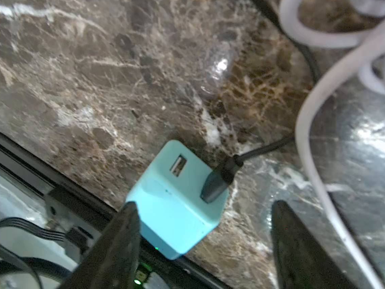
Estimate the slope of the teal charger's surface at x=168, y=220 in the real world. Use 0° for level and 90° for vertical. 10°
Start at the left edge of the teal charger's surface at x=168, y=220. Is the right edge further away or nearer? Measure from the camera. nearer
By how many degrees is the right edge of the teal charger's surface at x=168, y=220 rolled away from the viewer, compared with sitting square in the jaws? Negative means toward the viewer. -18
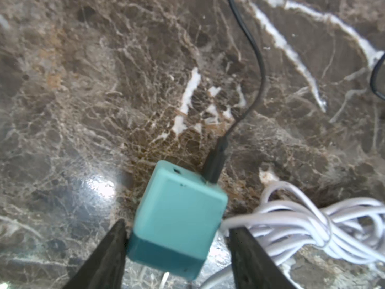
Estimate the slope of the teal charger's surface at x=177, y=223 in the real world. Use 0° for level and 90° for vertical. 4°
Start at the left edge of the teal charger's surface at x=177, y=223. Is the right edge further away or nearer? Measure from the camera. further away
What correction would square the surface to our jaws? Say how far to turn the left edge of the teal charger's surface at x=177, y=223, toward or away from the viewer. turn it away from the viewer by 7°
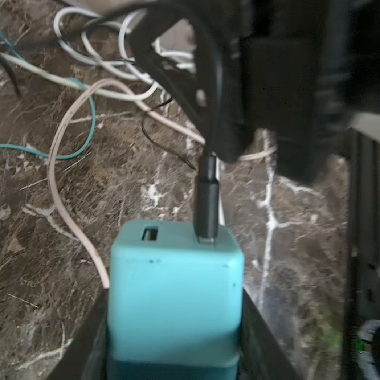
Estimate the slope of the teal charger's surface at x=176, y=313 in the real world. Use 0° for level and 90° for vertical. 35°
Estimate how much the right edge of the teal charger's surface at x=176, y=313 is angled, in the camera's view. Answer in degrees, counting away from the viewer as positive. 1
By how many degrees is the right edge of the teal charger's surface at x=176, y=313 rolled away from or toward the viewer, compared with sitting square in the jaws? toward the viewer by 1°
